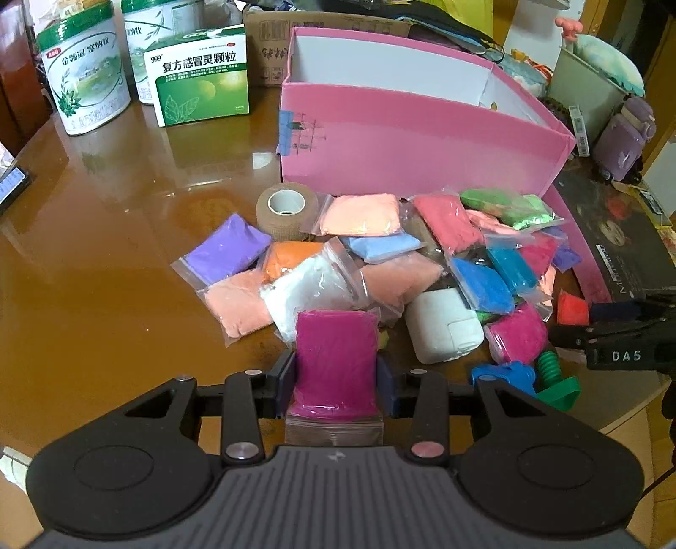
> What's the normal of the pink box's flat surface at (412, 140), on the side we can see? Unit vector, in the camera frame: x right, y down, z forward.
(0.08, 0.83, -0.55)
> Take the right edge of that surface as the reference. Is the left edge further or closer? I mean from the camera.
closer
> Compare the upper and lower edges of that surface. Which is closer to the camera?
the upper edge
